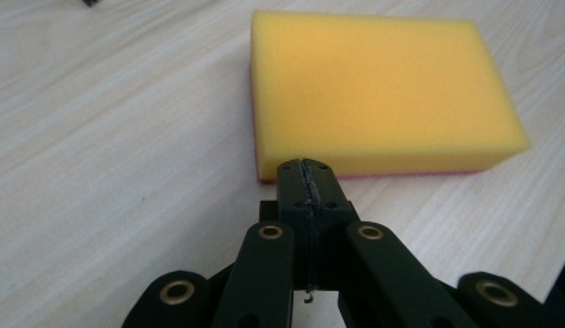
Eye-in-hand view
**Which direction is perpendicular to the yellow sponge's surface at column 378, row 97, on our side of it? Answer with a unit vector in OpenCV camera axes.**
[0.11, -0.34, -0.93]

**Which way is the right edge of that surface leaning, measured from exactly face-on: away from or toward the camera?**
Away from the camera

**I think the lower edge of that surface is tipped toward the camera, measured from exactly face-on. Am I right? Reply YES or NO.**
YES

